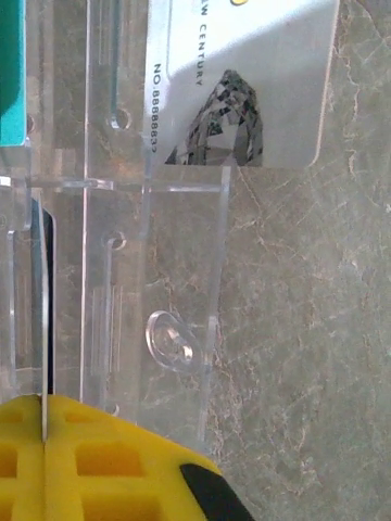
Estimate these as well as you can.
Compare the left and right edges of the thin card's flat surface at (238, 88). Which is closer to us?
The right edge
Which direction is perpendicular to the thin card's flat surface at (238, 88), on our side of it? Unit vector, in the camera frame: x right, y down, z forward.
[-0.69, 0.12, -0.72]
